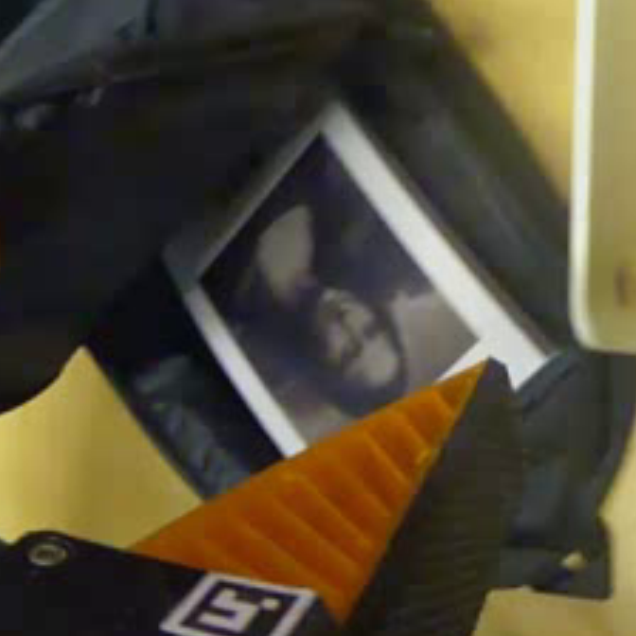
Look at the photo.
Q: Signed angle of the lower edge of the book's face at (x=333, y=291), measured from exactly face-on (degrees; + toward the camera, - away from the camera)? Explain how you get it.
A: Normal (right, down, forward): [-0.60, 0.06, -0.79]
Result: -2
